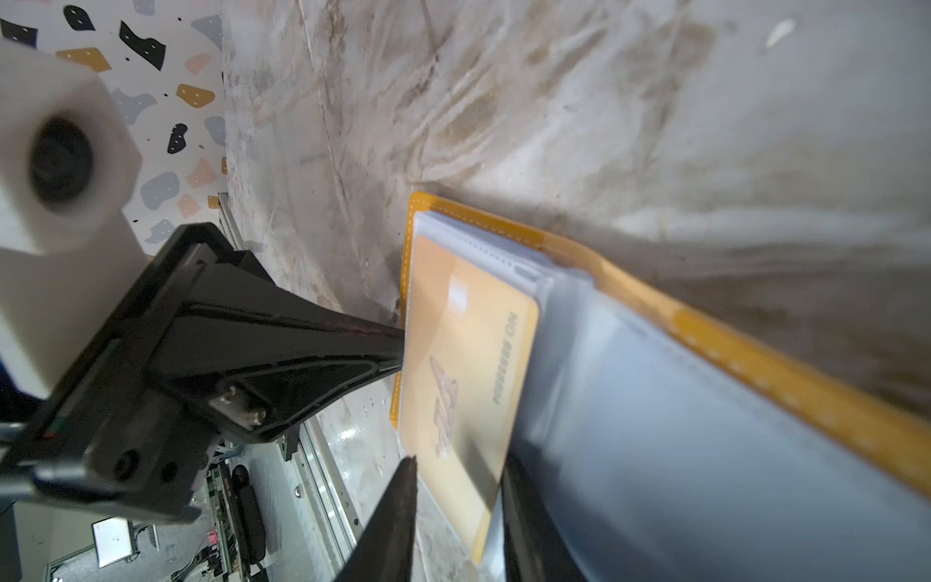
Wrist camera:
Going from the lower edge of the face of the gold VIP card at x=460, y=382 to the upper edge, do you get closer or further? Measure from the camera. Closer.
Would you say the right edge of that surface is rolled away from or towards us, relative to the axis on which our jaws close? Towards us.
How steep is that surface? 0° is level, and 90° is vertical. 5°.
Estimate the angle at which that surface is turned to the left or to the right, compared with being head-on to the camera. 55° to the left.
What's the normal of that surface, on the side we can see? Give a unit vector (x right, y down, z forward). [-0.78, 0.10, -0.61]
